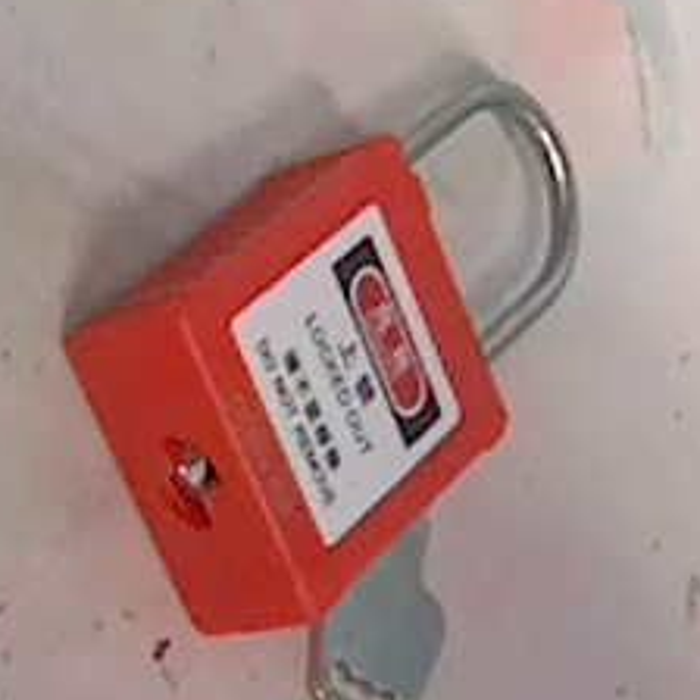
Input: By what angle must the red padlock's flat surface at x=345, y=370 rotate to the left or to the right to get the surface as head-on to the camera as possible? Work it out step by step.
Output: Normal (right, down, forward): (0.72, -0.17, -0.67)
Result: turn it left by 47 deg
